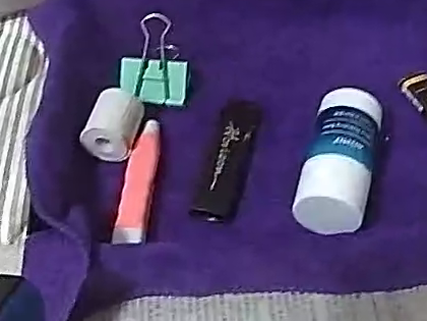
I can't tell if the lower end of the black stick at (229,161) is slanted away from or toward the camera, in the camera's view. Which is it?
Toward
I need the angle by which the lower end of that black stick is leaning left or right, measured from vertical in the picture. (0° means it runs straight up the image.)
16 degrees left
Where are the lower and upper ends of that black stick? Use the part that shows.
(211,222) and (246,100)
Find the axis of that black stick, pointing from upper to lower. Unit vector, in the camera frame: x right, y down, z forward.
[-0.24, 0.80, -0.55]
